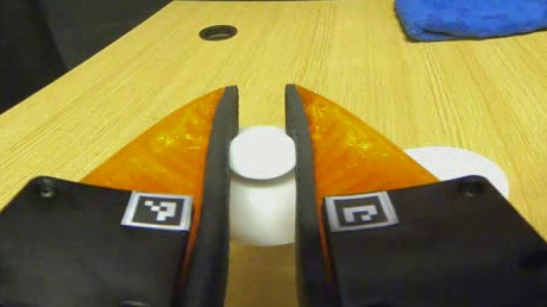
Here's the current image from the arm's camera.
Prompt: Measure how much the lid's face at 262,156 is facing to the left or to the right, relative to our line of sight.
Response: 3° left

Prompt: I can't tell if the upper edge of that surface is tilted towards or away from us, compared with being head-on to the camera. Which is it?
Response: Away

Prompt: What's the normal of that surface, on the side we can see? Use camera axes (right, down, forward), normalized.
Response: (-0.03, -0.63, -0.77)

